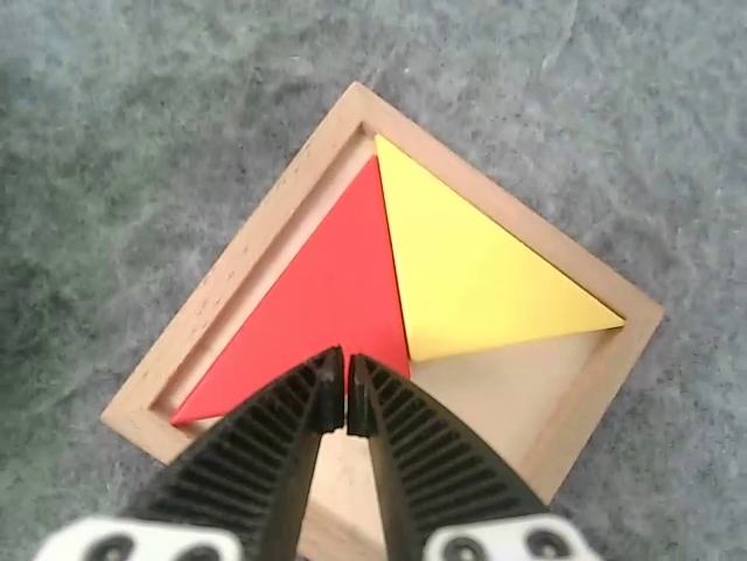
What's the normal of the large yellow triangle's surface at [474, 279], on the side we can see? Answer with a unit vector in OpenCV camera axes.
x=0.15, y=-0.07, z=-0.99
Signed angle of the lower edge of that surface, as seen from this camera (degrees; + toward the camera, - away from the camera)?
5
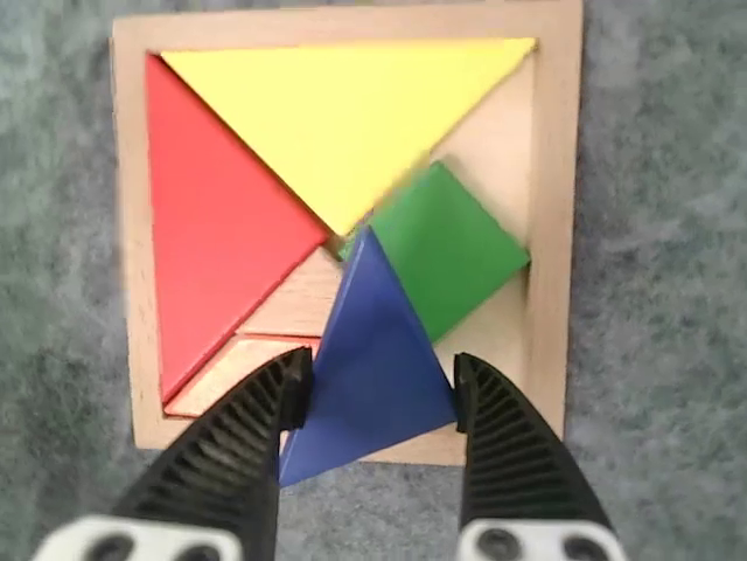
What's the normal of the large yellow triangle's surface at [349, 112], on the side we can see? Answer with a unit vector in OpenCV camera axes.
x=-0.17, y=0.11, z=-0.98
